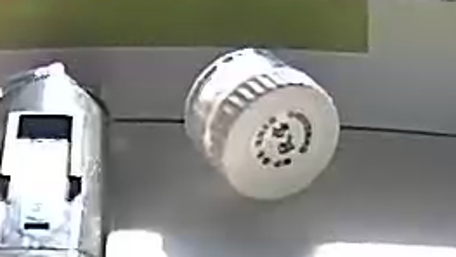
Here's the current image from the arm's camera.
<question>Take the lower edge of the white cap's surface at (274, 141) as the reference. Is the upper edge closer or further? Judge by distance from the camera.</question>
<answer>Closer.</answer>
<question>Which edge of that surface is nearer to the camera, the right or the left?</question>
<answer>Left.</answer>
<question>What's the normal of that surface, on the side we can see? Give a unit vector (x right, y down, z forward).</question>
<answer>[0.42, 0.40, -0.81]</answer>
